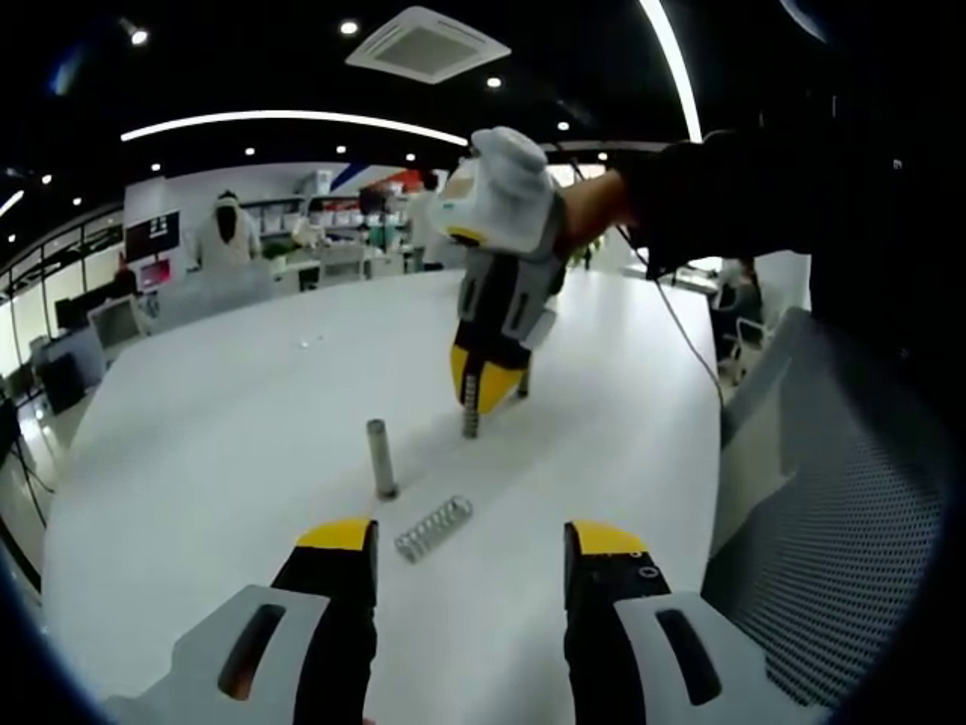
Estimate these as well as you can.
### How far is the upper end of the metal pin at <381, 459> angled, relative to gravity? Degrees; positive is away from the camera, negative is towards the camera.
-3

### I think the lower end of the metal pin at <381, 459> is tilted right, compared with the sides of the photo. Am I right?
yes

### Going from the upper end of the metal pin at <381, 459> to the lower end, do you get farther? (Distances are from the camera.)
yes

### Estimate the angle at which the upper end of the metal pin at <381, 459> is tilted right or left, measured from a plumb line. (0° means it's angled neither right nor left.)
right by 1°

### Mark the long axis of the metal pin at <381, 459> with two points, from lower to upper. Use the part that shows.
<388, 499> and <375, 419>

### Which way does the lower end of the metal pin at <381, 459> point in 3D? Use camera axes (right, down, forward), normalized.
x=-0.07, y=0.91, z=0.41

